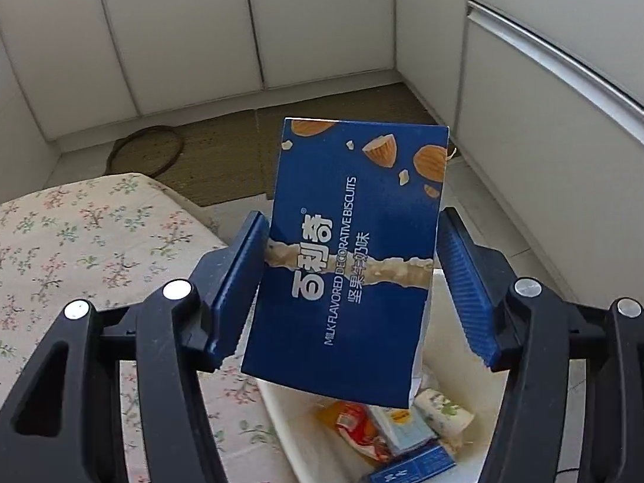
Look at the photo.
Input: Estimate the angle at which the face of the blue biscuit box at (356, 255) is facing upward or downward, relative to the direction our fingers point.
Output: Up by 34 degrees
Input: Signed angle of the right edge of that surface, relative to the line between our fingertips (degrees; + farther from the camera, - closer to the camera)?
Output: -9
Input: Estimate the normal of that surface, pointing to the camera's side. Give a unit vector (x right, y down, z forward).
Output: [-0.23, -0.03, -0.97]
